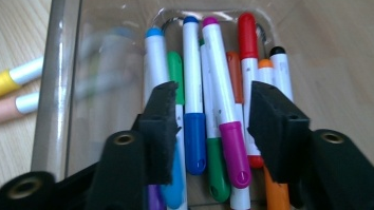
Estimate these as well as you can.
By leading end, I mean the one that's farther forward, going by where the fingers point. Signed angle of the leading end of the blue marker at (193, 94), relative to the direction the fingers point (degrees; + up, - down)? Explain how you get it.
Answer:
Ends: upper (189, 16); lower (196, 174)
Axis, lower to upper (right, down, forward): [-0.04, -0.99, 0.14]
Fingers: [0.02, -0.39, 0.92]
Result: 59
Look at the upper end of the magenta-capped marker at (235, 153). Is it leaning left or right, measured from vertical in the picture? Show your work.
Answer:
Ends: upper (229, 122); lower (241, 188)
Result: left
